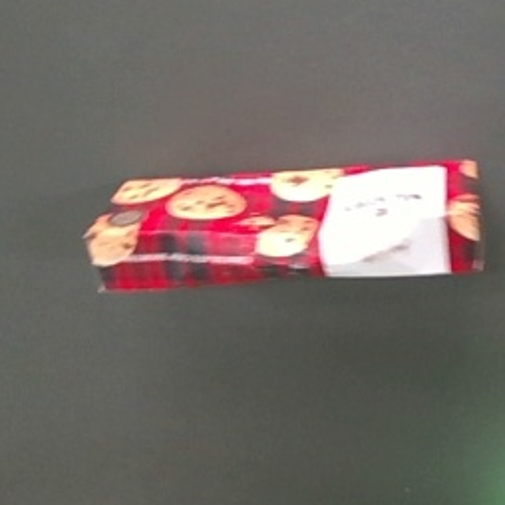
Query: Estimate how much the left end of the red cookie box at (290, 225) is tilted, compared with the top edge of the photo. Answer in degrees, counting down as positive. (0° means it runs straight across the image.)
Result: 2
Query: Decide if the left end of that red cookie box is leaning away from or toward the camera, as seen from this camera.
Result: away
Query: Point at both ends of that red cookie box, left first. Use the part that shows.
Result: (85, 234) and (480, 218)
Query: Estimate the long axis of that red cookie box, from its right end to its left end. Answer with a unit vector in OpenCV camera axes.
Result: [-0.96, 0.04, 0.28]
